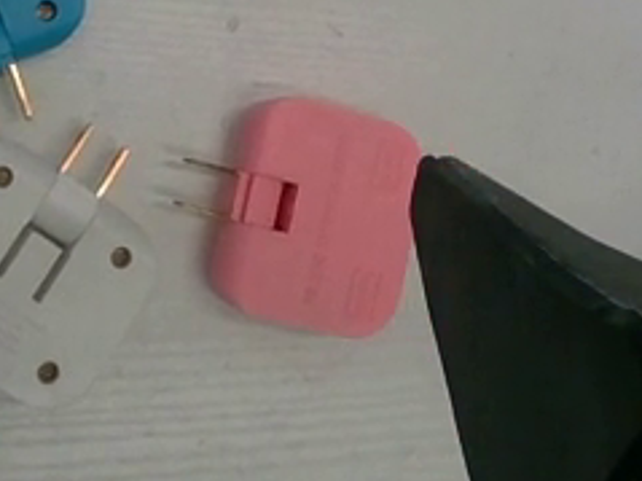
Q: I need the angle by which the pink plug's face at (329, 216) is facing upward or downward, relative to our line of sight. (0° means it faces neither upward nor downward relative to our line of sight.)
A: 5 degrees downward
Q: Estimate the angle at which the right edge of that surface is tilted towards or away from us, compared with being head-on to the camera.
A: 24 degrees away from us
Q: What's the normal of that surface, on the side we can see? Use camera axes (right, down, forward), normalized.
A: (0.40, 0.09, -0.91)
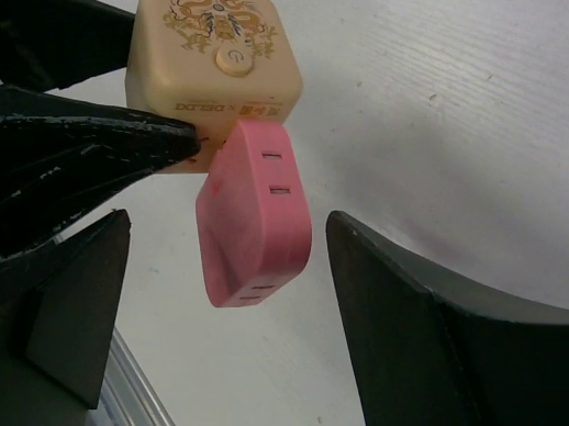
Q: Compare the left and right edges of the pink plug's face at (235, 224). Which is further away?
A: the left edge
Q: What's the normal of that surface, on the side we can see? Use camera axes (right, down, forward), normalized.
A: (-0.86, 0.02, -0.51)
